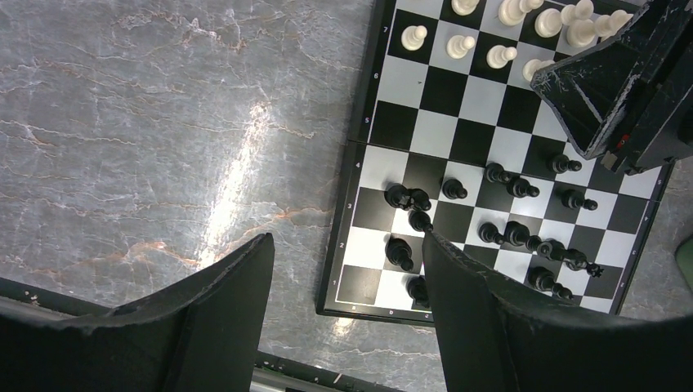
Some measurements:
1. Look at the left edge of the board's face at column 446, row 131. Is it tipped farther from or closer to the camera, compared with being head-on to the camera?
closer to the camera
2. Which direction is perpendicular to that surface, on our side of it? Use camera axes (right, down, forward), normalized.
x=0.11, y=0.21, z=-0.97
